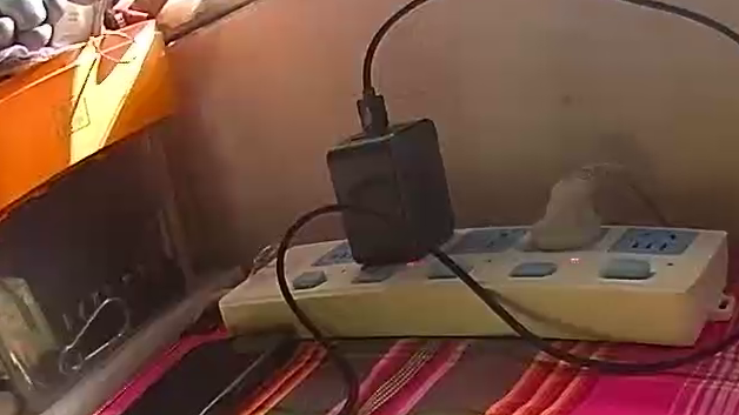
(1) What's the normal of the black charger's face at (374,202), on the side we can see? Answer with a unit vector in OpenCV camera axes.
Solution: x=-0.40, y=0.34, z=-0.85
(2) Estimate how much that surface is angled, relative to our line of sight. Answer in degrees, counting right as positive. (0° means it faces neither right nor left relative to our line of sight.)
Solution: -25
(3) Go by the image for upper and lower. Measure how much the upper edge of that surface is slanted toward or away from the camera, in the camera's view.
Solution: 22 degrees toward
